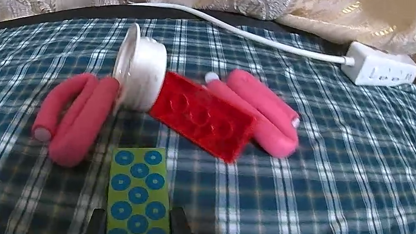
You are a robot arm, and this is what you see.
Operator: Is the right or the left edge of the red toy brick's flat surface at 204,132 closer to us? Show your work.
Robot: Normal (right, down, forward): [-0.35, 0.03, -0.94]
Result: the right edge
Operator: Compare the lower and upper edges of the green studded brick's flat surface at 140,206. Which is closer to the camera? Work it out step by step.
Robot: Normal (right, down, forward): [0.16, -0.77, -0.62]
Result: the lower edge
